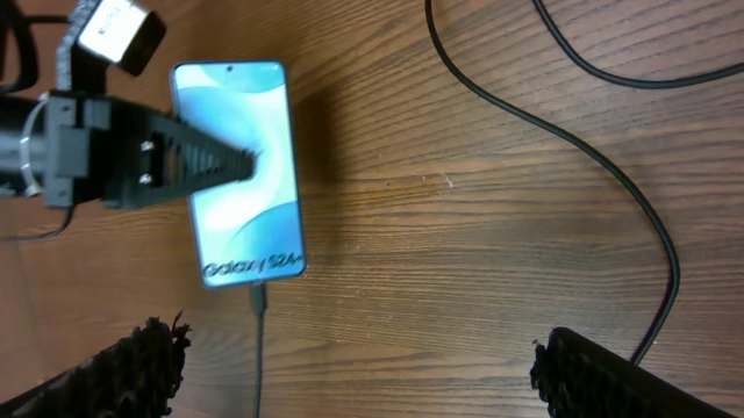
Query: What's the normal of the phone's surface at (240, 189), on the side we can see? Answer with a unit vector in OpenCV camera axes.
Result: (0.21, 0.13, -0.97)
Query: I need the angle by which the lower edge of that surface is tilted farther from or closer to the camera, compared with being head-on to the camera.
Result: 5° farther from the camera.
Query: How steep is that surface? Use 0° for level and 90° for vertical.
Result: 40°.
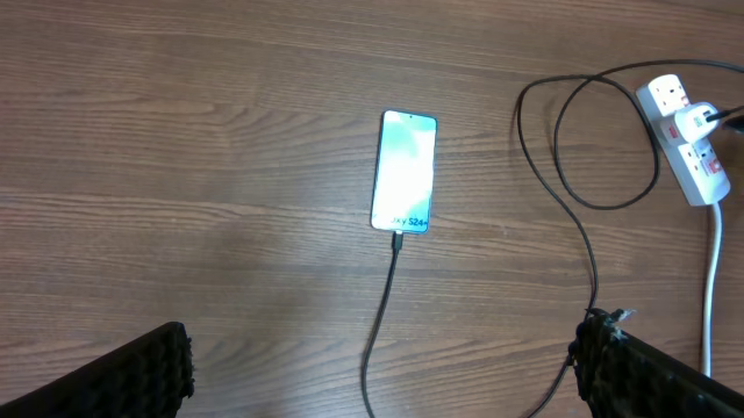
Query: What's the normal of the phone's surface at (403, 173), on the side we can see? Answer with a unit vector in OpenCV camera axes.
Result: (0.17, -0.10, -0.98)
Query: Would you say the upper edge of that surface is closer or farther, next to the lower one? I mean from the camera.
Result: Farther.
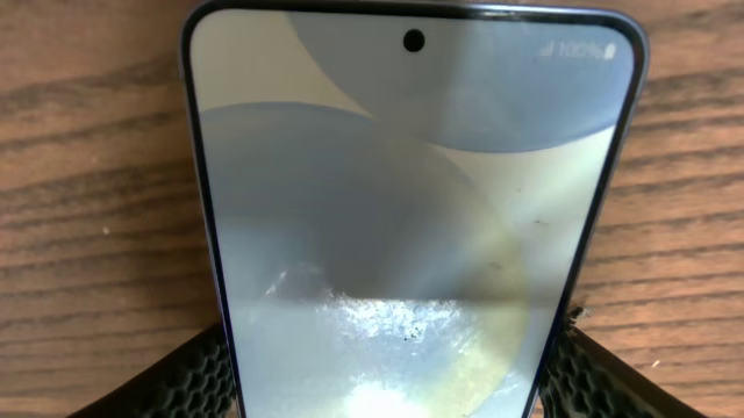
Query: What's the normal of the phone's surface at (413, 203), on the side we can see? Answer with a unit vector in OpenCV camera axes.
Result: (-0.01, 0.45, -0.89)
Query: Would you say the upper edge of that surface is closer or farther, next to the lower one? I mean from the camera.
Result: Closer.
